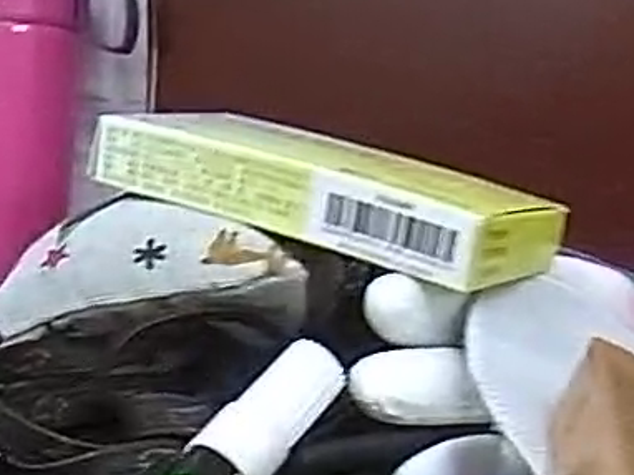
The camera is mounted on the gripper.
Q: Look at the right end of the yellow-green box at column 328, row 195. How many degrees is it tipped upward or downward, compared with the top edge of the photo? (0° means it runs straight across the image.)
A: 15° down
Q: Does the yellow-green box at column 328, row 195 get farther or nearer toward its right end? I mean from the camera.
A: nearer
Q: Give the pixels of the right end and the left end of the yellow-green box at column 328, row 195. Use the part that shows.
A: column 556, row 263 and column 94, row 142
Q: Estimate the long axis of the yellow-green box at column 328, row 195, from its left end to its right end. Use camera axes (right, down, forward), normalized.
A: [0.88, 0.23, -0.41]
